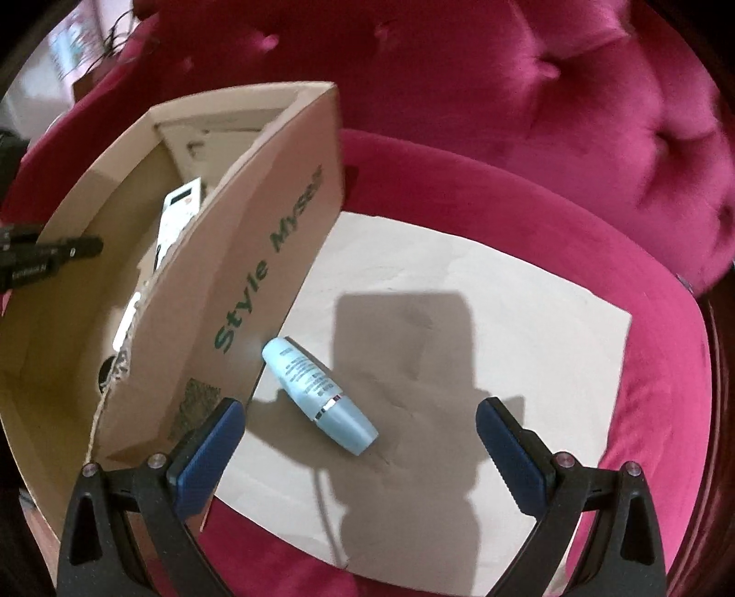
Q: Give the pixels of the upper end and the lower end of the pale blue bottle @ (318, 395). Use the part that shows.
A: (270, 340) and (368, 447)
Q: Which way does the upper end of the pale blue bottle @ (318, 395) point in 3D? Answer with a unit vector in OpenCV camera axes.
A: [-0.70, -0.63, 0.33]
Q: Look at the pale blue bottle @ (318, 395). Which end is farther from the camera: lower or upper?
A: upper
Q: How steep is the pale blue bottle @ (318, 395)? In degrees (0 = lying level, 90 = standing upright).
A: 1°
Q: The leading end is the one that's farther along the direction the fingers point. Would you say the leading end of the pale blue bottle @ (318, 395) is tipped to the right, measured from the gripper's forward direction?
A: no
